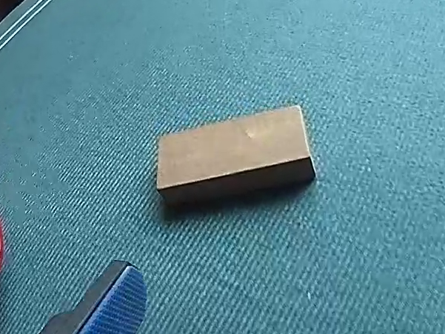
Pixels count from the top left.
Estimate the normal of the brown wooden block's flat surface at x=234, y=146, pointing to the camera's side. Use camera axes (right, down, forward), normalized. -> x=-0.30, y=-0.57, z=-0.76
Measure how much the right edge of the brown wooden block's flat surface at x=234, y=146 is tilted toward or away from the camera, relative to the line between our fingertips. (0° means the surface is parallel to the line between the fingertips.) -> toward the camera by 8 deg
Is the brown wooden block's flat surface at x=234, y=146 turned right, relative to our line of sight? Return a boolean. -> false
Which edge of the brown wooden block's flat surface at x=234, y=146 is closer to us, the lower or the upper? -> the lower edge
